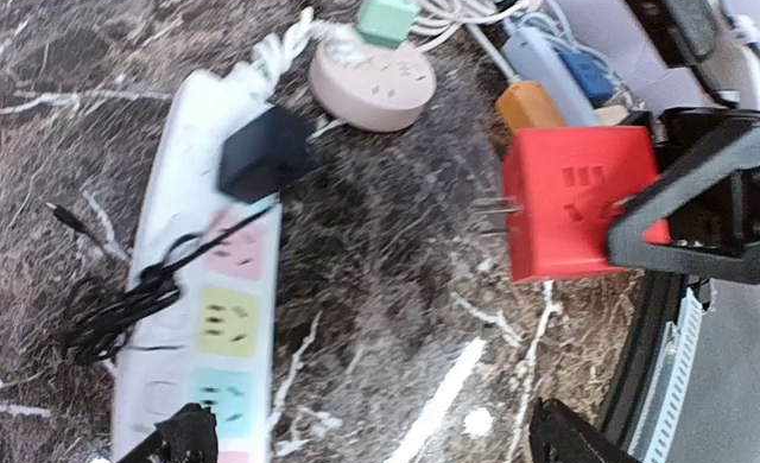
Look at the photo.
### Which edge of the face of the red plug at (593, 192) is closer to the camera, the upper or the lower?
The lower edge

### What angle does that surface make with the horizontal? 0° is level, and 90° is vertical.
32 degrees

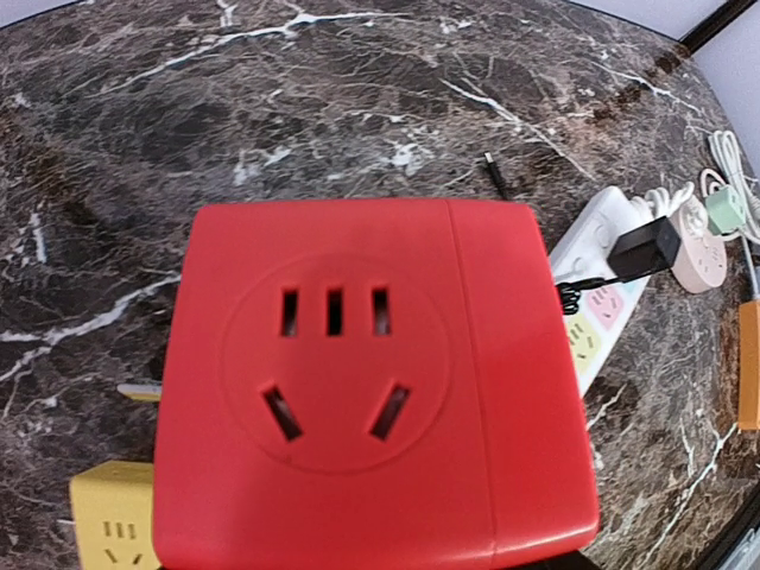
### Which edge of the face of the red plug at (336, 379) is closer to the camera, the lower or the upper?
The lower edge

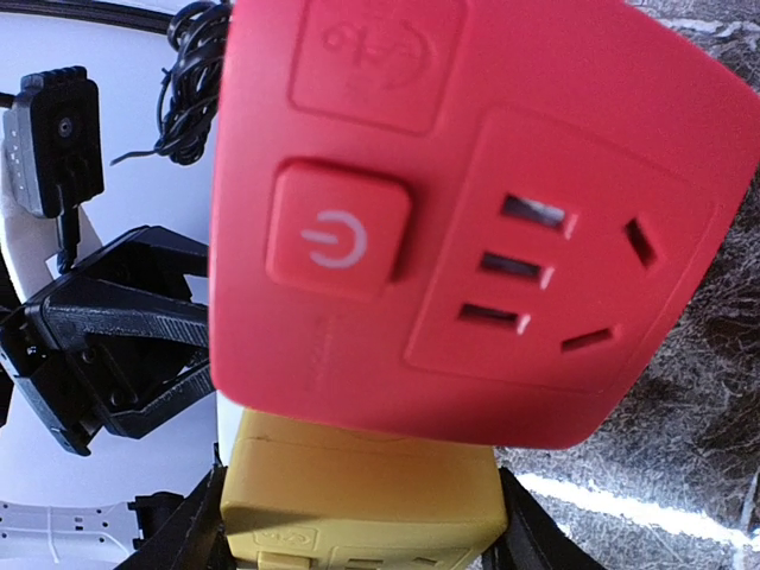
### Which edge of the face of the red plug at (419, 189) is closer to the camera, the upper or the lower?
The upper edge

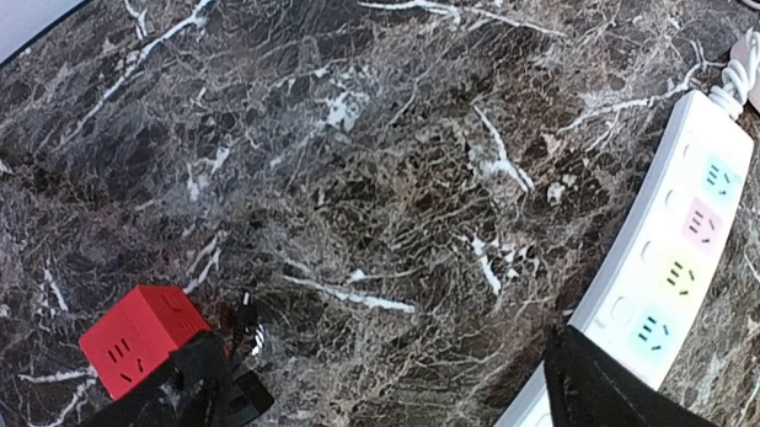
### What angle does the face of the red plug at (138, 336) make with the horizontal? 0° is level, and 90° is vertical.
2 degrees

